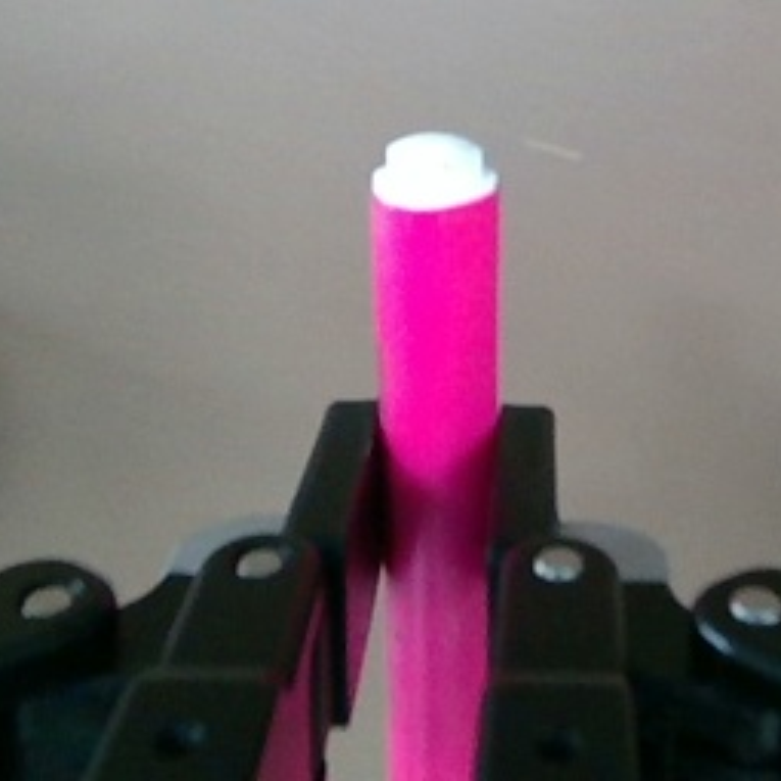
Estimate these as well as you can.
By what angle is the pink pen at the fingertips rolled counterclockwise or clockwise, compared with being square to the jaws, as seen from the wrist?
2° clockwise
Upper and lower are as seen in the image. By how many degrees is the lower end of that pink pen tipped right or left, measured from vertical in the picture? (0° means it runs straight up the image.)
0°
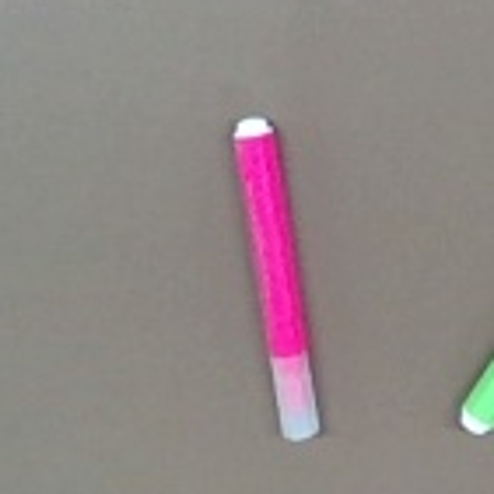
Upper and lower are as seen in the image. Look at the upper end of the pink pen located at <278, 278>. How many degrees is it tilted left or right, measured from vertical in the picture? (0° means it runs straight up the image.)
8° left
